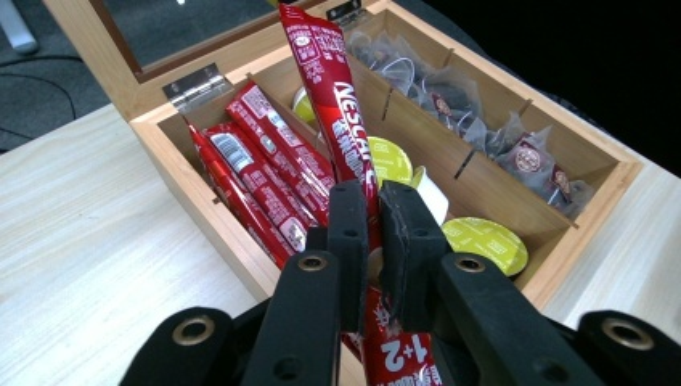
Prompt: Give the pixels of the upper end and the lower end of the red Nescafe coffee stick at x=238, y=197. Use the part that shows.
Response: x=187, y=125 and x=286, y=264

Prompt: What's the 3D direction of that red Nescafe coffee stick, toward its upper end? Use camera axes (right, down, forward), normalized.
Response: [-0.62, -0.72, 0.31]

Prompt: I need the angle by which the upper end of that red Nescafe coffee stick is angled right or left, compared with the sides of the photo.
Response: 36 deg left

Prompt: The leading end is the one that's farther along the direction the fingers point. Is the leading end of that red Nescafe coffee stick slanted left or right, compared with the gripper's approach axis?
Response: Left

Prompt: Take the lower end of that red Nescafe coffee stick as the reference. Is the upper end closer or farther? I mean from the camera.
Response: Farther

